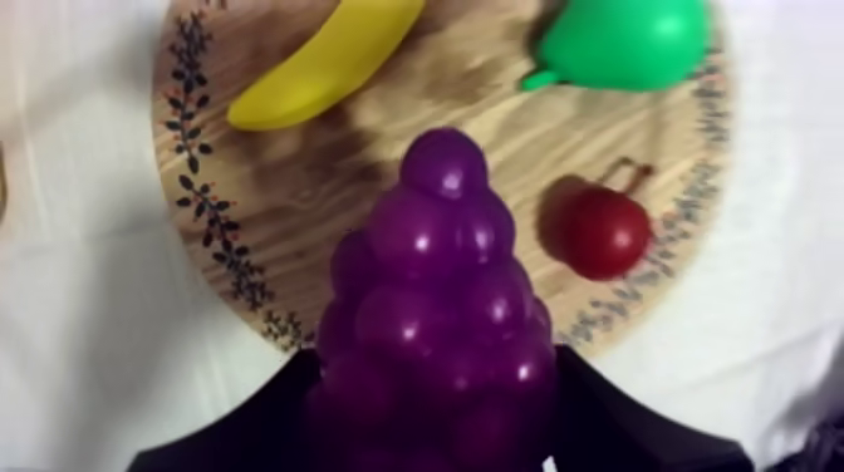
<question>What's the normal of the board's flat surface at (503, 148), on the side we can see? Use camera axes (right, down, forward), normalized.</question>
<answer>(0.08, 0.23, -0.97)</answer>
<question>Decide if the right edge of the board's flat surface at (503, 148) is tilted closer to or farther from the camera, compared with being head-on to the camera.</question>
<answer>farther</answer>
